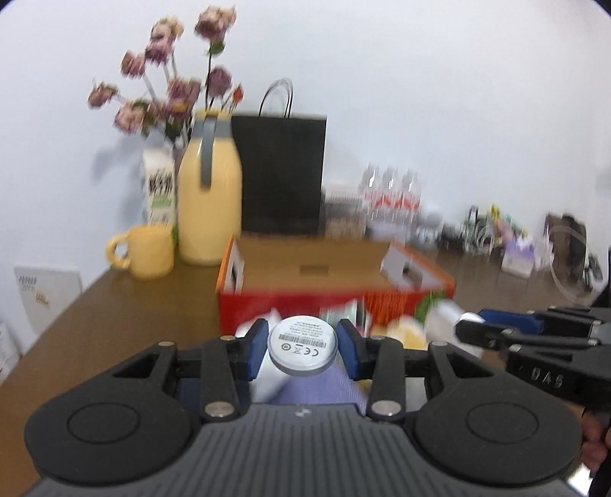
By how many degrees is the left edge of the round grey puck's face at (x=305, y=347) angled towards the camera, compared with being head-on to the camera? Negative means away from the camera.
-2
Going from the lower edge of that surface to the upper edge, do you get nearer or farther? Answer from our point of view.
farther
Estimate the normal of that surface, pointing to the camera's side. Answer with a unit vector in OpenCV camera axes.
[-0.03, -0.81, -0.58]
